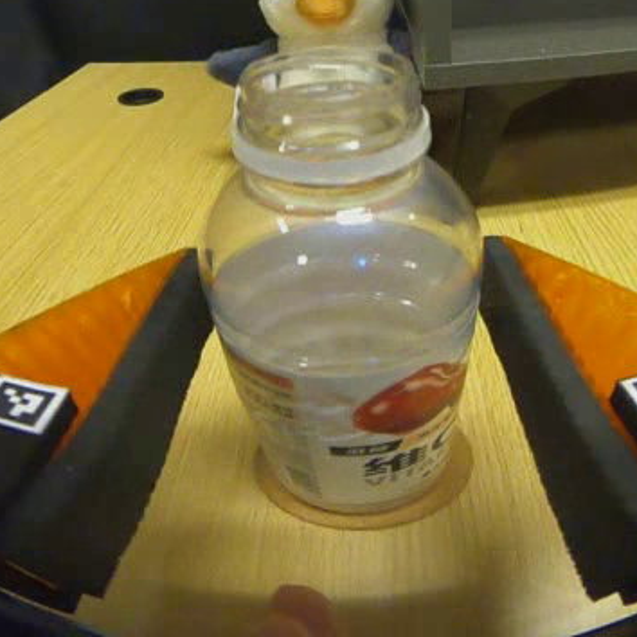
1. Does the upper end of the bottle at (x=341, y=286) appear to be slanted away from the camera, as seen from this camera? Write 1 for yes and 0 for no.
0
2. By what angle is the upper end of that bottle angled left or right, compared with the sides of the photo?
3° left.
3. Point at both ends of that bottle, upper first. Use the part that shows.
(x=331, y=47) and (x=353, y=511)
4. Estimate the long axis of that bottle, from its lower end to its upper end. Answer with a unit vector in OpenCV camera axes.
x=-0.04, y=-0.85, z=-0.52
